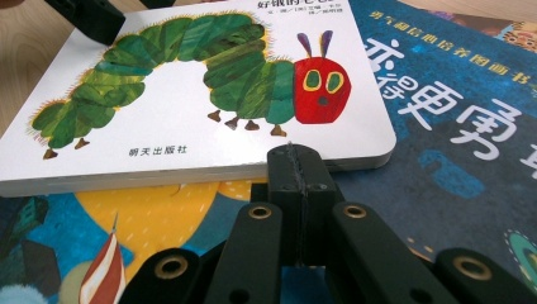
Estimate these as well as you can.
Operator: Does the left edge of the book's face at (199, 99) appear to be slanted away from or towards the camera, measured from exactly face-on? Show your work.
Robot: Normal (right, down, forward): x=-0.10, y=-0.55, z=-0.83
Result: Away
